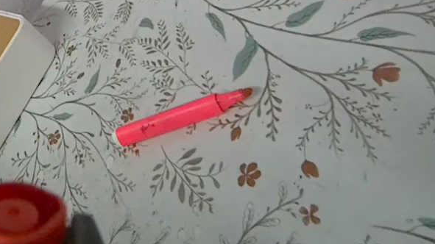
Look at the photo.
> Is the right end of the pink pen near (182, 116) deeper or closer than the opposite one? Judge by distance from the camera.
Closer.
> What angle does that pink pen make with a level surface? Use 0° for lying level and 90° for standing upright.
2 deg.
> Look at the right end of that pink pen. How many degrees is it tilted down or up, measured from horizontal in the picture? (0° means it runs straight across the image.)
19 deg up.
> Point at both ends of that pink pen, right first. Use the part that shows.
(253, 92) and (115, 139)
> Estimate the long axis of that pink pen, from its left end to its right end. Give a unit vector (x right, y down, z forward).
(0.89, -0.32, -0.32)
